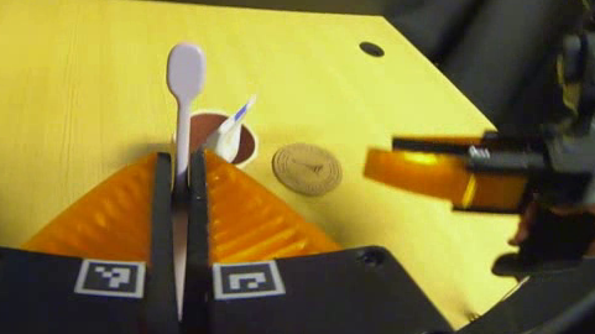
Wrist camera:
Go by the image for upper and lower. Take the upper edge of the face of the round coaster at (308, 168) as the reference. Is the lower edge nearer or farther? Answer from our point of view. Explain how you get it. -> Normal (right, down, forward): (0.41, -0.53, -0.74)
Result: nearer
